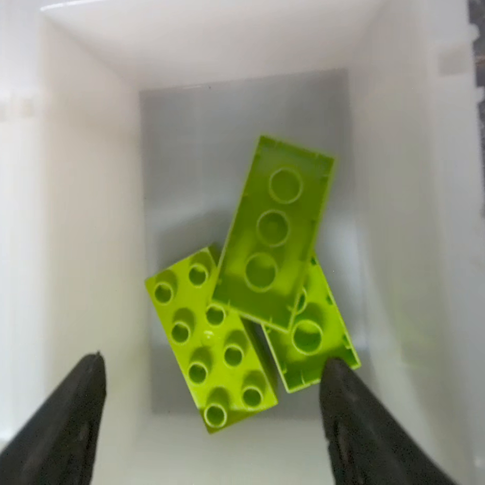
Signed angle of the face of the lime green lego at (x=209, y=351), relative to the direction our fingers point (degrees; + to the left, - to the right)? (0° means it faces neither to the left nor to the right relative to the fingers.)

9

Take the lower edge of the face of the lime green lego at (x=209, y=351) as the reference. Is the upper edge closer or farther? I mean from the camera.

Closer.

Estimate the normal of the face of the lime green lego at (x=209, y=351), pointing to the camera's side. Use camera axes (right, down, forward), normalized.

x=-0.05, y=0.11, z=-0.99

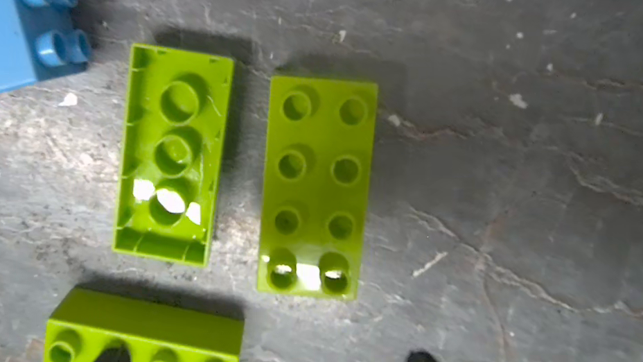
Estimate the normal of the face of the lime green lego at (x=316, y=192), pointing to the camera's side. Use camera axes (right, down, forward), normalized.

x=0.06, y=0.23, z=-0.97

